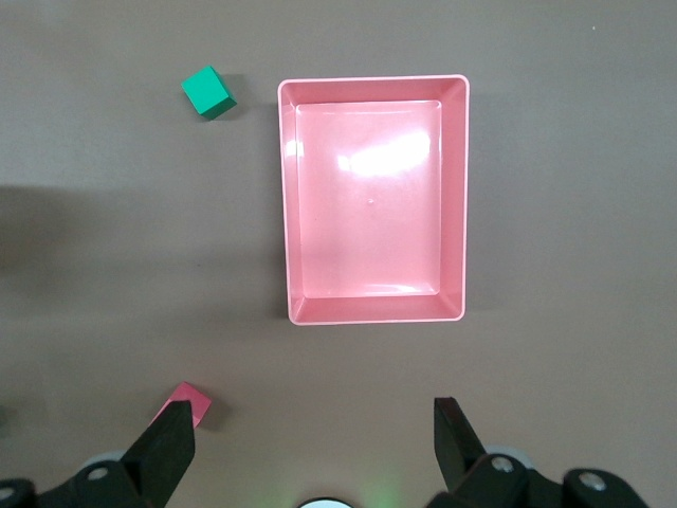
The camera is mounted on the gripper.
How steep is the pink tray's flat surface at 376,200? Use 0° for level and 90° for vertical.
0 deg.

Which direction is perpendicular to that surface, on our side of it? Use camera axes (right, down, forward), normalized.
[-0.01, 0.18, -0.98]

